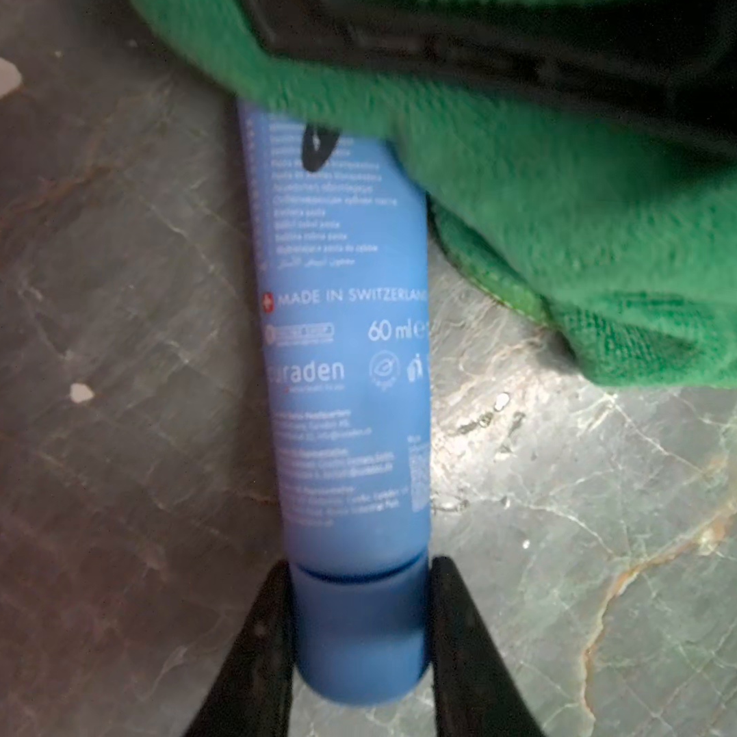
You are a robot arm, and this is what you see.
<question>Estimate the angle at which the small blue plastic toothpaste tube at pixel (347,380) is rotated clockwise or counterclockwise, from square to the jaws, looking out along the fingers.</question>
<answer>5 degrees CCW</answer>
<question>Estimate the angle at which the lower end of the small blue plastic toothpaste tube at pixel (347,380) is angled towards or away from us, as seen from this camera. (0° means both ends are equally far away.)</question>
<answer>7 degrees away</answer>
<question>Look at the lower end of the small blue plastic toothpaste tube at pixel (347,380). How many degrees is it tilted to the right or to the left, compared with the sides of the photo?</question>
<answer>5 degrees right</answer>
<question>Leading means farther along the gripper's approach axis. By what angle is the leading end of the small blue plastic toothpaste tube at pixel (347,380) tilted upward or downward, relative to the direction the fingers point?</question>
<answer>62 degrees up</answer>
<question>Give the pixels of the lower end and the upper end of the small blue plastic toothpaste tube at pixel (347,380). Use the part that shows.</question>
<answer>(374,704) and (324,97)</answer>
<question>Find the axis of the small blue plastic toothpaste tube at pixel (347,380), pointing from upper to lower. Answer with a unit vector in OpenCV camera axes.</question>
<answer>[0.09, 0.99, 0.06]</answer>
